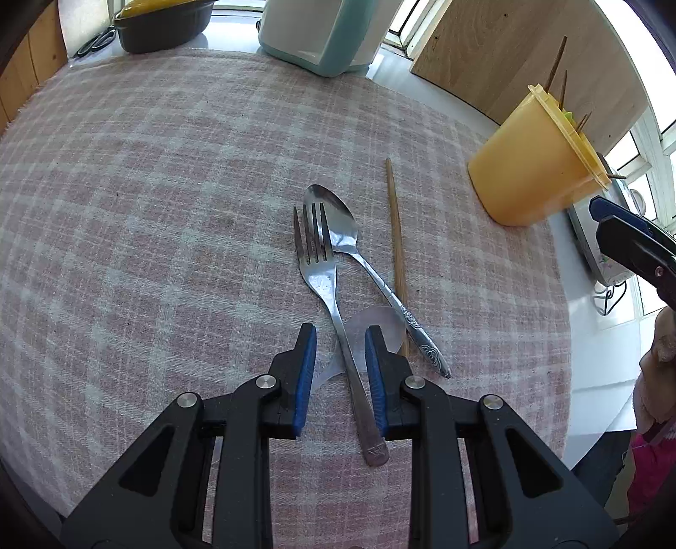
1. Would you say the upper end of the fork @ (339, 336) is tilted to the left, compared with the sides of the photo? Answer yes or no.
Yes
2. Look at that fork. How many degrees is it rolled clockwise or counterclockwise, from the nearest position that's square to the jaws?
CCW by 19°
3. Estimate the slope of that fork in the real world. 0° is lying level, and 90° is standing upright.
1°
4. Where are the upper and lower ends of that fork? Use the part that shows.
(301, 204) and (381, 465)
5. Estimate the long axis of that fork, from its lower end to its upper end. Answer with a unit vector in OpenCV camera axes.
(-0.29, -0.94, 0.20)
